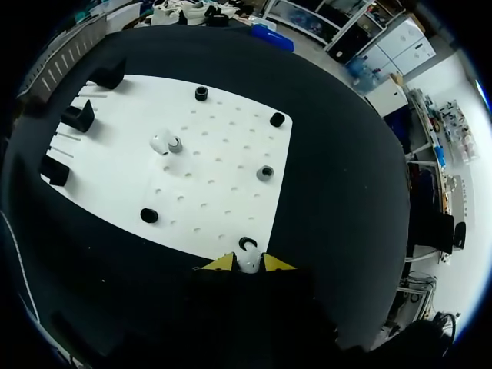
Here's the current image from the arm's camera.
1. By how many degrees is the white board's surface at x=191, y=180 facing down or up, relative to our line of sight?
up by 13 degrees
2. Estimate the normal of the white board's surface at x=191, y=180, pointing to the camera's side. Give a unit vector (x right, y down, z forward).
x=0.25, y=-0.19, z=-0.95
